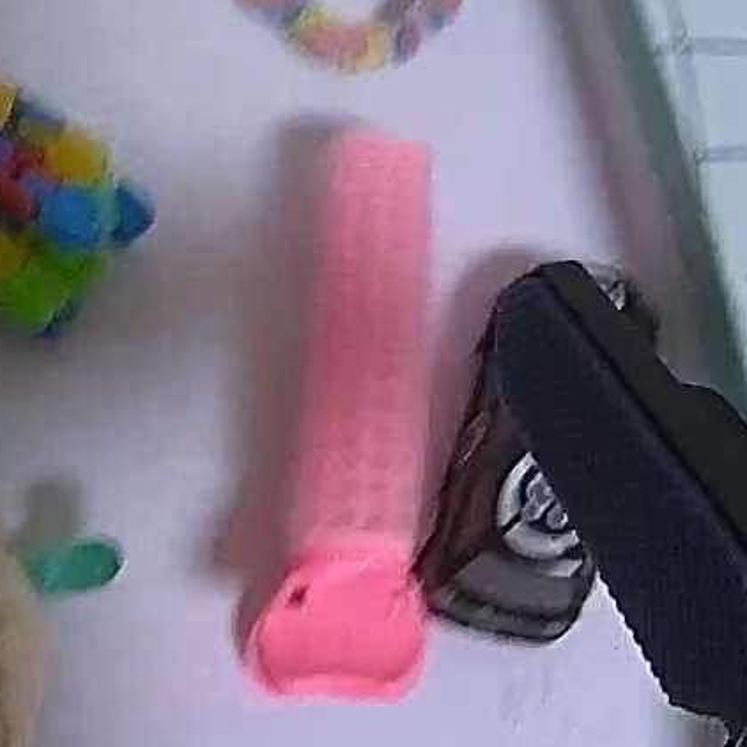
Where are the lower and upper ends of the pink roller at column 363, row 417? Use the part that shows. column 330, row 698 and column 378, row 130
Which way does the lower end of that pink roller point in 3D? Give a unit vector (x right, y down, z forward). [-0.04, 0.94, -0.34]
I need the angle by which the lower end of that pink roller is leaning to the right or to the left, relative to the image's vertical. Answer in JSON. {"direction": "left", "degrees": 5}
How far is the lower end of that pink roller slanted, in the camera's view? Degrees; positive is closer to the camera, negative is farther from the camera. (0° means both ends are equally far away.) 19
